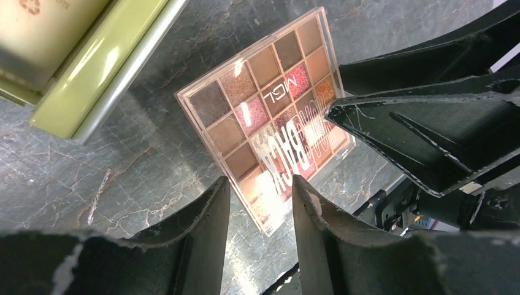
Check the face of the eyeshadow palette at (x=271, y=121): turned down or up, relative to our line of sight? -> Down.
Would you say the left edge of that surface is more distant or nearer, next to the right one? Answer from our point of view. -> Nearer.
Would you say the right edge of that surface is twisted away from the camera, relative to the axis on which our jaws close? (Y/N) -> Y
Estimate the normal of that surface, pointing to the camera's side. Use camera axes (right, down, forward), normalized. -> (0.57, 0.20, -0.79)
